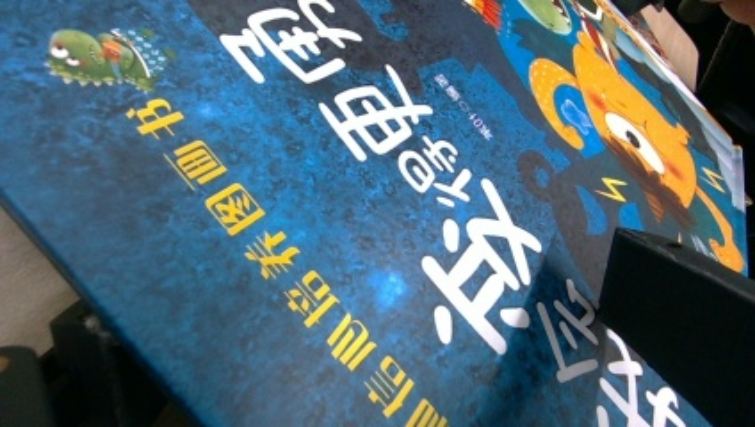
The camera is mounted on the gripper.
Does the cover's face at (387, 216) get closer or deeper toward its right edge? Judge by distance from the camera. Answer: deeper
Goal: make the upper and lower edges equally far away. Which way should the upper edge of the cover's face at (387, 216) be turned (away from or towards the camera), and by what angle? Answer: turn it 28° towards the camera
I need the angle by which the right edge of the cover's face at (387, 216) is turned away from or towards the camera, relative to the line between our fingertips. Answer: 25° away
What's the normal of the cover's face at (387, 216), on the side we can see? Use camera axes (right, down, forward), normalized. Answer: [0.43, -0.43, -0.80]
